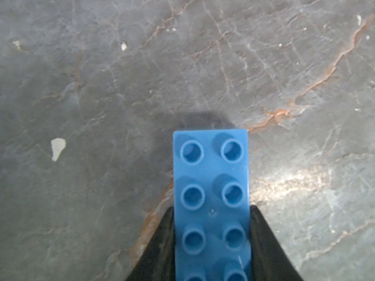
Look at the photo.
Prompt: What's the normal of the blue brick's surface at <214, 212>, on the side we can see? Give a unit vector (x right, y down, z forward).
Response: [-0.06, 0.07, -1.00]

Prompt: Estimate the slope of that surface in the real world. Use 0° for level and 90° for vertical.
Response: 4 degrees

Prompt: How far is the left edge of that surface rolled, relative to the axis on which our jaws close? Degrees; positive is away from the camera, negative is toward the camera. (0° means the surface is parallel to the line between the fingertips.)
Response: -3

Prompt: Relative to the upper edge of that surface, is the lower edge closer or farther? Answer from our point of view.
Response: farther

